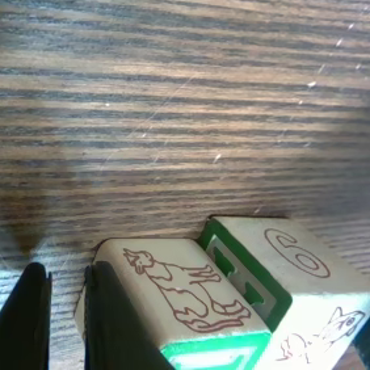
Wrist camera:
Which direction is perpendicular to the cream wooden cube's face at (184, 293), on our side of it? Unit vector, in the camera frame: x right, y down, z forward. (0.30, -0.86, -0.42)
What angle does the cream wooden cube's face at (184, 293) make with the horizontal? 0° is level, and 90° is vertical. 89 degrees.
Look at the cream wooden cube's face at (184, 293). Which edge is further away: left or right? The right edge.
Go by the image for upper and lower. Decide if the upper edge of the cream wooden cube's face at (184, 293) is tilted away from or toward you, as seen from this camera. Away from me.
